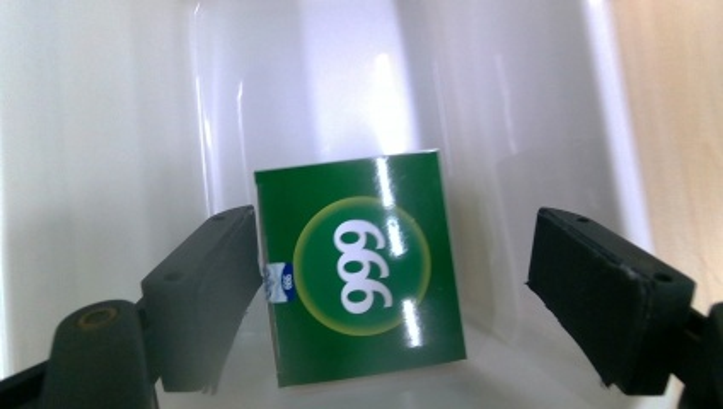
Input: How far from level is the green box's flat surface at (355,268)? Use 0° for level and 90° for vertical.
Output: 1°
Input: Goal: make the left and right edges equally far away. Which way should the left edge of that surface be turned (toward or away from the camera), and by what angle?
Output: turn it 1° away from the camera
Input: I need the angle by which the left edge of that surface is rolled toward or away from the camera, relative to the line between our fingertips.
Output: 1° toward
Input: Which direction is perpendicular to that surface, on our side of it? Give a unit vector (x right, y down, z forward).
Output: x=0.03, y=-0.07, z=-1.00
